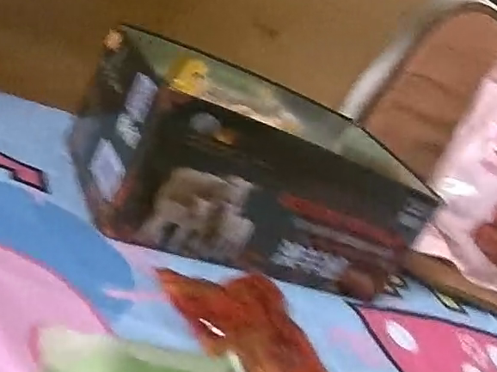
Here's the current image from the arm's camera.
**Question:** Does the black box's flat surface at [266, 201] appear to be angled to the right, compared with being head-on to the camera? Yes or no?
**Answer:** yes

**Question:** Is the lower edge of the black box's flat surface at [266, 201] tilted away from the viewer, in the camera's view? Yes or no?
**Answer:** yes

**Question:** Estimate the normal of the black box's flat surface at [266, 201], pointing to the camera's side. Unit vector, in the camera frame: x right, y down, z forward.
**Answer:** [0.36, 0.49, -0.79]

